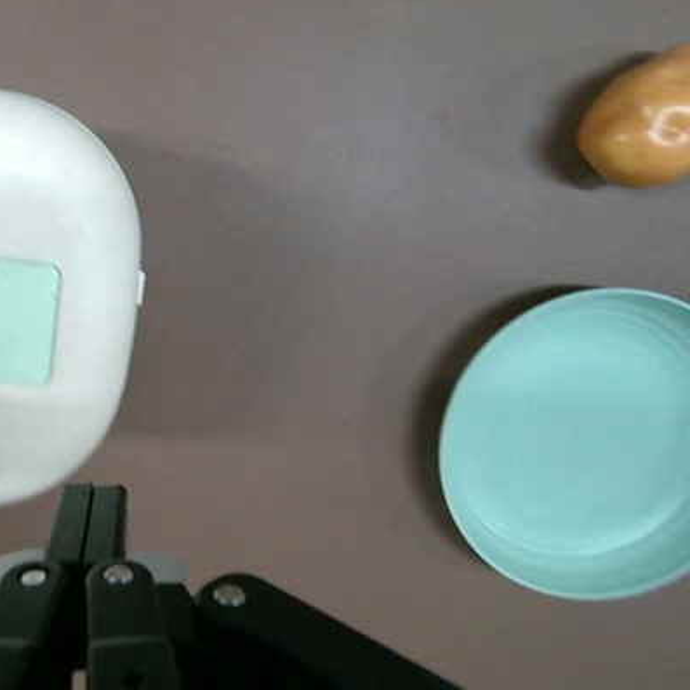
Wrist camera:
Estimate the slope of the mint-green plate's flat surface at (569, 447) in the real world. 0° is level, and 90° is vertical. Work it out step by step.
Normal (right, down, forward): x=0.30, y=0.24, z=-0.92
Up: x=0.28, y=0.23, z=-0.93
Result: 1 degree
